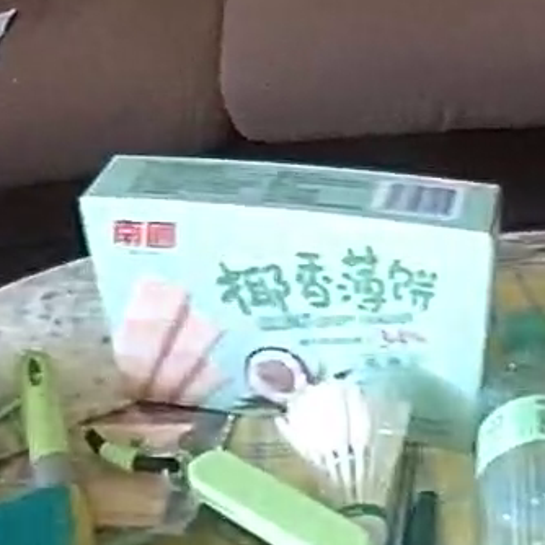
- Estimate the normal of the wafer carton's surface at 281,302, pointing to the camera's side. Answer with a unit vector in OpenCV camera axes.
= x=-0.28, y=0.55, z=-0.79
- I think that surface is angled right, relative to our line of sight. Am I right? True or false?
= false
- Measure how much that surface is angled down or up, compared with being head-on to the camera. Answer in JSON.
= {"direction": "down", "degrees": 37}
